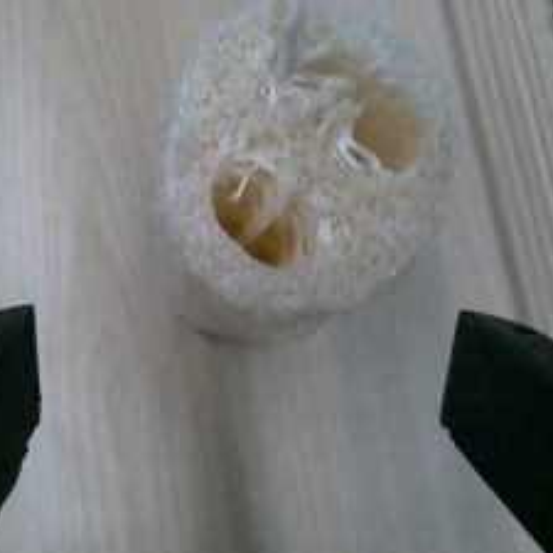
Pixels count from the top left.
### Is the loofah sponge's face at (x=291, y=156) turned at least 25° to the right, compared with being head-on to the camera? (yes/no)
no

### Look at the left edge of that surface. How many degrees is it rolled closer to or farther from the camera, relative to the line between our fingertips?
closer by 3°

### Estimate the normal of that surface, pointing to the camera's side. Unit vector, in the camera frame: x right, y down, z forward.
(0.22, -0.02, -0.98)

